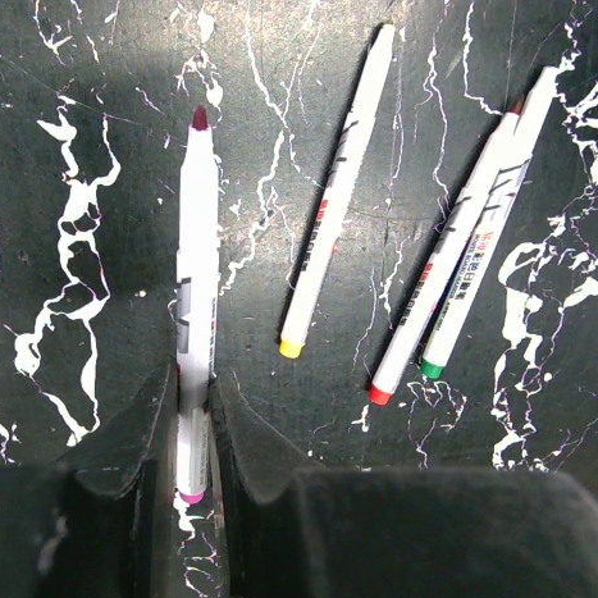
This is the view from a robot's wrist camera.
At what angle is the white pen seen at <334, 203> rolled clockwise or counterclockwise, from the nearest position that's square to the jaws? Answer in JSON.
{"direction": "clockwise", "degrees": 14}
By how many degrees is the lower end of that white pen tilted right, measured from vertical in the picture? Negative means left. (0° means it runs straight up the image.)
-17
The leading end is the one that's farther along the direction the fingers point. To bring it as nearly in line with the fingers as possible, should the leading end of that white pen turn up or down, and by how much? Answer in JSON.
{"turn": "down", "degrees": 62}
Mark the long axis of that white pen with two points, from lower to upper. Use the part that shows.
<286, 356> and <389, 24>
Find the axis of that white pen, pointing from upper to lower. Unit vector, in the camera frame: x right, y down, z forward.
(-0.28, 0.92, 0.29)
